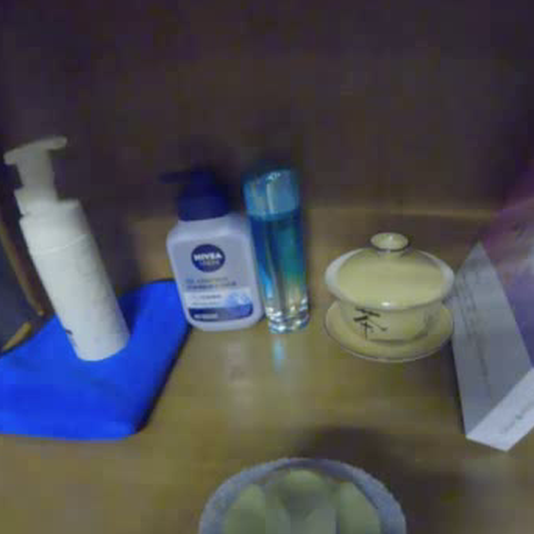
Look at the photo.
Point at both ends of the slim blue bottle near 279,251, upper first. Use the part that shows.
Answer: 268,169 and 290,332
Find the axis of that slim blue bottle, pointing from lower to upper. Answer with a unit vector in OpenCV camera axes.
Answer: [-0.12, -0.87, -0.48]
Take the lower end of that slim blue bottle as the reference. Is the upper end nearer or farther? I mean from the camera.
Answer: nearer
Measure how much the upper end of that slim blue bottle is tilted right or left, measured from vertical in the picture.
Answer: 8° left
